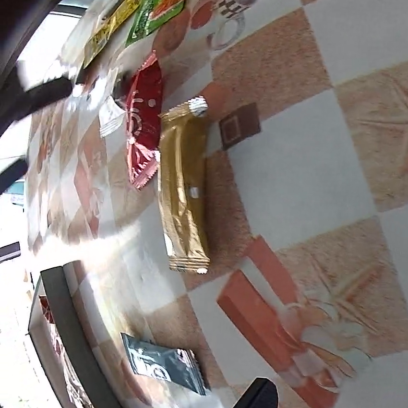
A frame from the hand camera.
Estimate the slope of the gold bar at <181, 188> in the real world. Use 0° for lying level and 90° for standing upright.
6 degrees.
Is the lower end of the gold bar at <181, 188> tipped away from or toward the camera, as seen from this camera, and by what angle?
0 degrees.
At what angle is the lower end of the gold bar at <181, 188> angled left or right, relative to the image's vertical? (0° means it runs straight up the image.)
Right by 2 degrees.
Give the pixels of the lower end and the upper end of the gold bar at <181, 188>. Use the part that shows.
<190, 276> and <184, 100>
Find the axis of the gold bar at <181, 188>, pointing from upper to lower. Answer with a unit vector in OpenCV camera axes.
[0.10, 0.99, 0.06]
